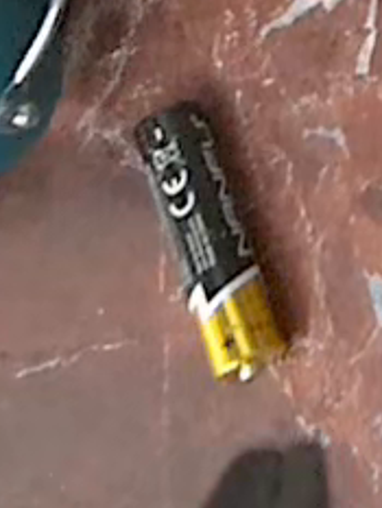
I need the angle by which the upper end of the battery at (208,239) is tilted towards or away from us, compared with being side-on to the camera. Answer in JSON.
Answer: {"direction": "away", "degrees": 17}
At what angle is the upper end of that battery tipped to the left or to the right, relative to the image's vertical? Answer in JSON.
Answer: {"direction": "left", "degrees": 19}
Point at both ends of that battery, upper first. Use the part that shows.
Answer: (165,109) and (253,373)
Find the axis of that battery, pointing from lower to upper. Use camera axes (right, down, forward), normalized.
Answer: (-0.36, -0.89, 0.28)
